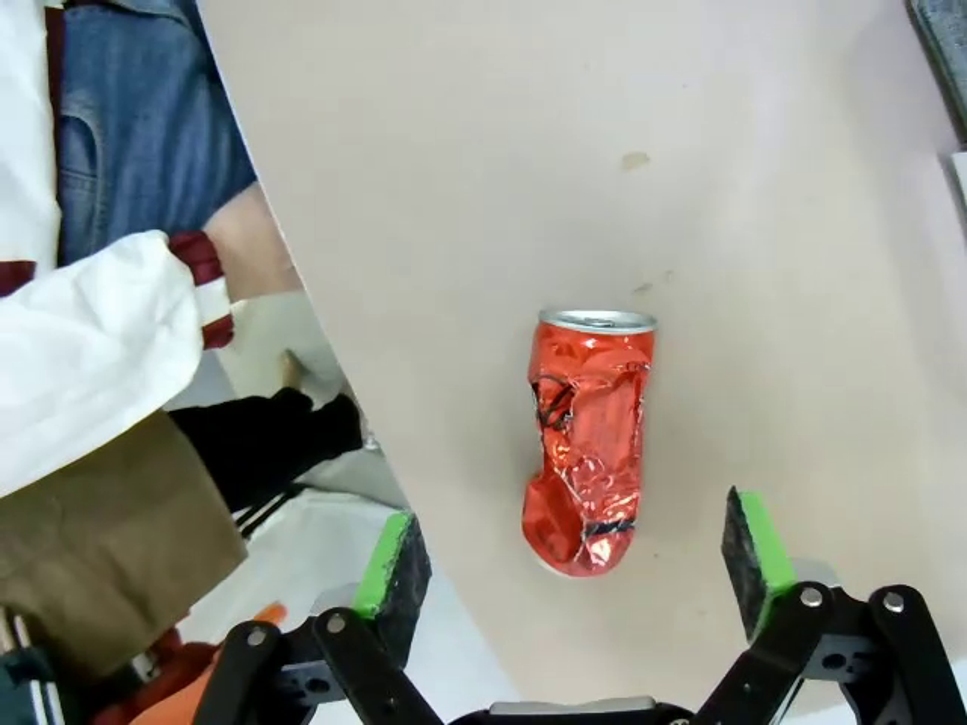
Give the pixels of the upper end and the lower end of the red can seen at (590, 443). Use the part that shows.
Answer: (602, 310) and (573, 576)
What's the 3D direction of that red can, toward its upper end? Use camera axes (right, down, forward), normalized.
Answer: [0.00, -0.93, -0.37]
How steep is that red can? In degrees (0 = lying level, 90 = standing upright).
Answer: 4 degrees
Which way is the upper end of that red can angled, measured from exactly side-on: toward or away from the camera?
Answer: Toward
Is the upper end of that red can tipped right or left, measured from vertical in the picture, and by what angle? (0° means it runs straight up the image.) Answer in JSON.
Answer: {"direction": "right", "degrees": 6}
